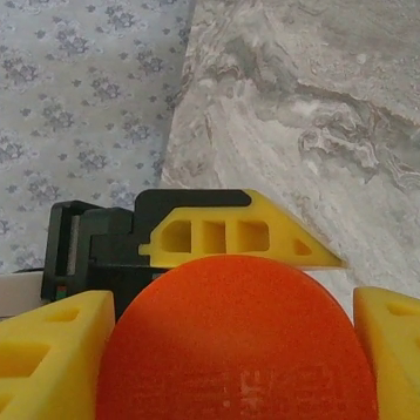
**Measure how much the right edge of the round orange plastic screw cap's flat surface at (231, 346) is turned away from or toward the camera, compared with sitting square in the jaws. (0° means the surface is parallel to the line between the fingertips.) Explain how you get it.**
Normal (right, down, forward): [-0.16, -0.28, -0.95]
Line between the fingertips: [1.00, -0.02, -0.05]
Result: toward by 6 degrees

